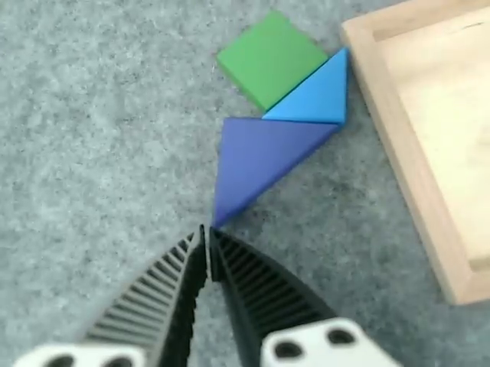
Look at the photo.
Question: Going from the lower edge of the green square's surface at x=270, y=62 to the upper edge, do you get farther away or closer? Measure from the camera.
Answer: Farther away

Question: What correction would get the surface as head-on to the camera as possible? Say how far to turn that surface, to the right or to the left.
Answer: Turn it 3 degrees right

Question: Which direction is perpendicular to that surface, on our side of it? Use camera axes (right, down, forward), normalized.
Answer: (-0.11, -0.22, -0.97)

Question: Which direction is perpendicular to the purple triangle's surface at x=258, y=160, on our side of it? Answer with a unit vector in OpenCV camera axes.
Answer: (-0.08, -0.18, -0.98)

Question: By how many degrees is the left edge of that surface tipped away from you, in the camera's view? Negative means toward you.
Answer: 3

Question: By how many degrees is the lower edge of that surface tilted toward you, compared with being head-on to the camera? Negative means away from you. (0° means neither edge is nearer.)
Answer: 14

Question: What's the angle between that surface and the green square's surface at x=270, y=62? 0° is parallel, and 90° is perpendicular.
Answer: 3 degrees

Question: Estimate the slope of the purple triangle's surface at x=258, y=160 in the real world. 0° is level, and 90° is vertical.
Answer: 4 degrees

